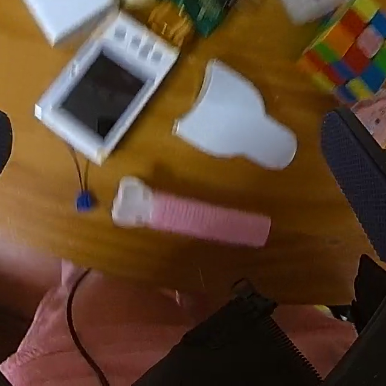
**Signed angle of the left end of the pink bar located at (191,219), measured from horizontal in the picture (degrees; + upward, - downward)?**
12

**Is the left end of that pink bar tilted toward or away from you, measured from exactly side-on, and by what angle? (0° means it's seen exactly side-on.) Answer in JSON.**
{"direction": "toward", "degrees": 16}

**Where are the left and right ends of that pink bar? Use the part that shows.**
(114,199) and (269,233)

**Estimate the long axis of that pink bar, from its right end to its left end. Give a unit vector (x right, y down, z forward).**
[-0.93, -0.24, -0.26]

